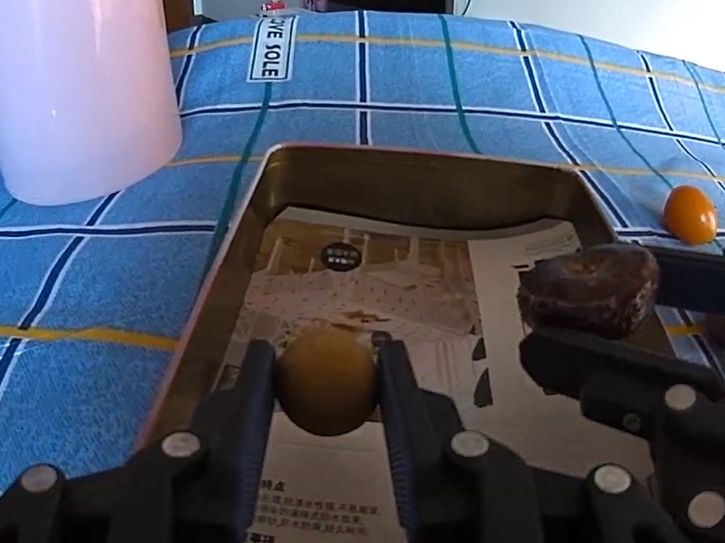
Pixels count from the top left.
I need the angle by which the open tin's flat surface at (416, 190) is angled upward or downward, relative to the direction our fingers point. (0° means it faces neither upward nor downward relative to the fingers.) 26° down
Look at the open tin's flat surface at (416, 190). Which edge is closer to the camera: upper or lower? Upper
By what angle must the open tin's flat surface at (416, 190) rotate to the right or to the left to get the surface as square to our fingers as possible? Turn it 10° right
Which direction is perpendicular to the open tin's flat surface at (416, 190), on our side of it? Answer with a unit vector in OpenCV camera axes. x=-0.09, y=0.70, z=-0.71
